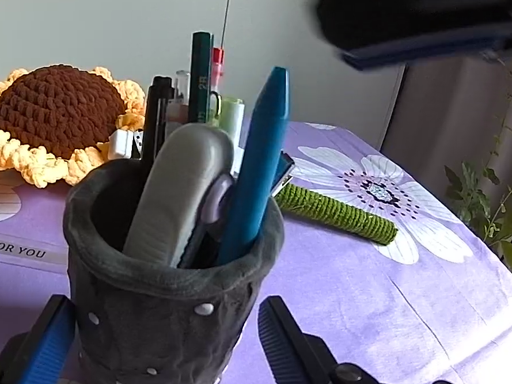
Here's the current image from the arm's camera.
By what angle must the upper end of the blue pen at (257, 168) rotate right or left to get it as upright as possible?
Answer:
0 degrees
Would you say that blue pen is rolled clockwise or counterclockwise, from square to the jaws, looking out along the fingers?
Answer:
clockwise
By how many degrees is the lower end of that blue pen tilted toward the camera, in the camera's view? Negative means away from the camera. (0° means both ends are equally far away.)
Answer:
-16
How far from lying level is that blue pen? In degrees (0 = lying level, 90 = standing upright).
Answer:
80 degrees
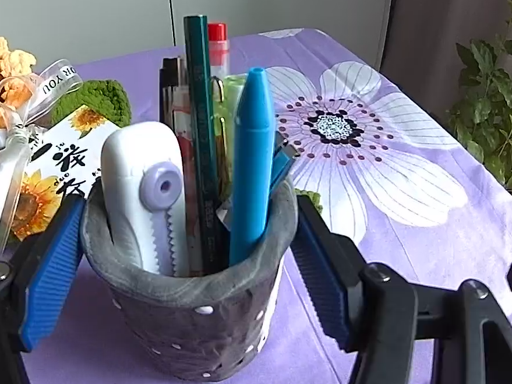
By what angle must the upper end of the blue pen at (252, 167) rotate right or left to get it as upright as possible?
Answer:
turn it left by 1 degree
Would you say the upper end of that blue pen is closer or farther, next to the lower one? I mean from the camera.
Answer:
closer
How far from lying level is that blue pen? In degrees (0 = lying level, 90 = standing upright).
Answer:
81 degrees
